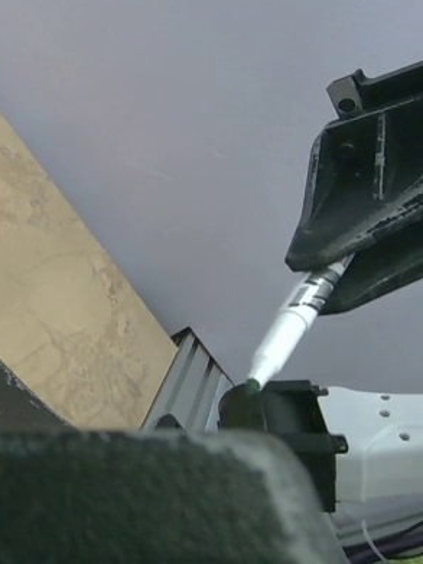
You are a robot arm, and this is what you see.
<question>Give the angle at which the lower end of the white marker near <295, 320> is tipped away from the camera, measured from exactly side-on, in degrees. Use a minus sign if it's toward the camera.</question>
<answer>-46</answer>
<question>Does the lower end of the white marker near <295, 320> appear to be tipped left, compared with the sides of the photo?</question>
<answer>yes</answer>
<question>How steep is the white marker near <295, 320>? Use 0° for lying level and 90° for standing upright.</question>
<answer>28 degrees</answer>
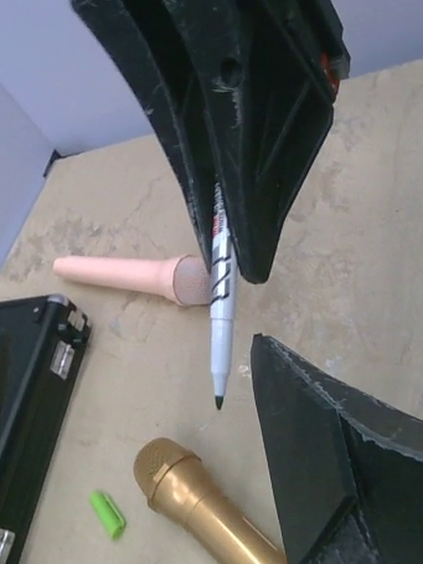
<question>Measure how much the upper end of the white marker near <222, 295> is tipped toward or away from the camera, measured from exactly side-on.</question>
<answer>away from the camera by 1 degree</answer>
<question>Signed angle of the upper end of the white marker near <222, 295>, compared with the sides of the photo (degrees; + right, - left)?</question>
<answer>0</answer>
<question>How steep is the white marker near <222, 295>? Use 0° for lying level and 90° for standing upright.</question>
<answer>31 degrees</answer>
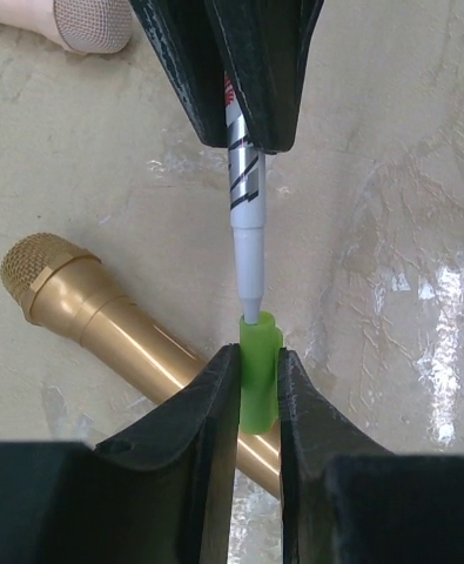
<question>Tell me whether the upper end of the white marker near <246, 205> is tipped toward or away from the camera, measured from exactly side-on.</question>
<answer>toward the camera</answer>
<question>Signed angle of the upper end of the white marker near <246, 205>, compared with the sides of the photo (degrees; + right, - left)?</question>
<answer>-5</answer>
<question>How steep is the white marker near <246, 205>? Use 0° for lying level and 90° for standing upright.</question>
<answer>32 degrees</answer>
